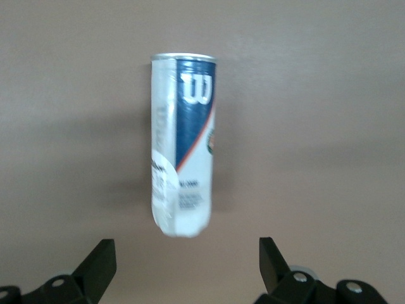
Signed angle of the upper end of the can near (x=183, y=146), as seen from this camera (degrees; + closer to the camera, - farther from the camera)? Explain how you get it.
Ends: upper (x=182, y=53); lower (x=183, y=237)
Axis, lower to upper (right, down, forward): x=0.01, y=-0.96, z=-0.26
Result: 16
